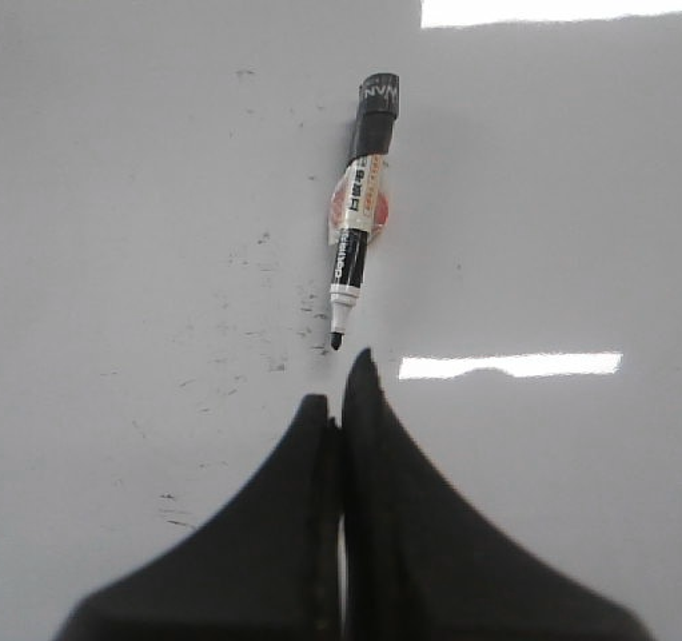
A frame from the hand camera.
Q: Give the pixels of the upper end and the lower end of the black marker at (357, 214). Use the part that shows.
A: (383, 72) and (333, 349)
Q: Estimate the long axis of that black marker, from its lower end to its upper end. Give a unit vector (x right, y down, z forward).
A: [0.18, -0.98, 0.09]
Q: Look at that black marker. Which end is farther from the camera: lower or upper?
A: Upper.
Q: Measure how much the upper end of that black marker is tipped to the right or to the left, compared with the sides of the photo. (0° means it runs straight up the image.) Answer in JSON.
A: {"direction": "right", "degrees": 10}
